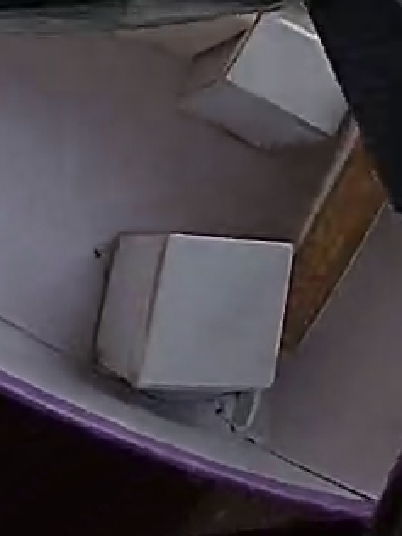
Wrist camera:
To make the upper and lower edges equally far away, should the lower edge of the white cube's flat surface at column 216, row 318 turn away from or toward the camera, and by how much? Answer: turn it 5 degrees toward the camera
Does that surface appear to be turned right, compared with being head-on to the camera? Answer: yes
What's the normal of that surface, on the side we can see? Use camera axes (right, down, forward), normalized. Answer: (0.31, 0.04, -0.95)
